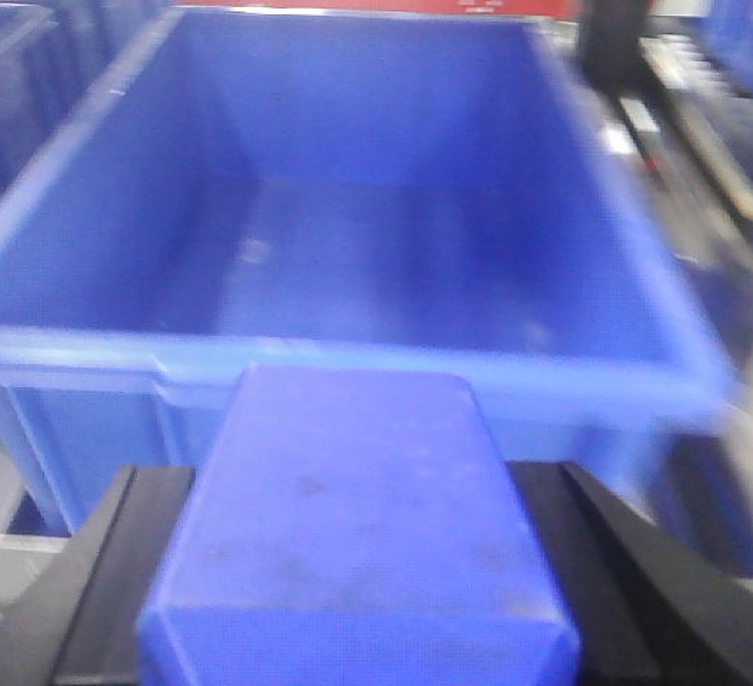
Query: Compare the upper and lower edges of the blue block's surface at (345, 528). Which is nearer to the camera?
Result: Lower.
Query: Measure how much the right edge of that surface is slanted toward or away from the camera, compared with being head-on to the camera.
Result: Away by 2 degrees.
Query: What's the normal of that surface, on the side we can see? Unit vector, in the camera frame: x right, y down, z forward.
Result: (0.04, -0.90, -0.43)
